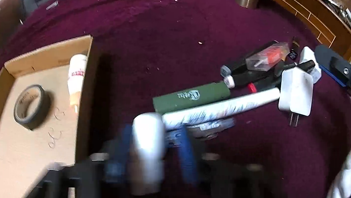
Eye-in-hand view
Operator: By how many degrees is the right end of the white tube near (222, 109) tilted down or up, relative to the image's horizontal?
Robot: 14 degrees up.
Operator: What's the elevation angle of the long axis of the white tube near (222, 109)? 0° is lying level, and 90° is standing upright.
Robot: 1 degree.
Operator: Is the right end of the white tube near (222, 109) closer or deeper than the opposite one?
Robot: Deeper.
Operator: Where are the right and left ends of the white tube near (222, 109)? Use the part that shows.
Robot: (280, 92) and (163, 122)
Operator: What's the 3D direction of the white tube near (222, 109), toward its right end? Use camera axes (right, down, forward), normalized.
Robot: [0.97, -0.18, 0.18]
